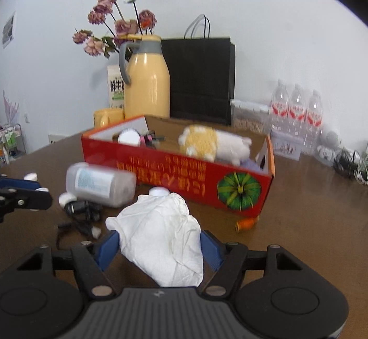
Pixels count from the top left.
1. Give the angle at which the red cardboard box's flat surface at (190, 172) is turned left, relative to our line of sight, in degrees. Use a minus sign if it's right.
22
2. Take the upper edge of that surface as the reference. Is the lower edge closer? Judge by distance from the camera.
no
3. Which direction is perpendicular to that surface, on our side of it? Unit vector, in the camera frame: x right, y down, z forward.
[-0.37, 0.41, -0.83]
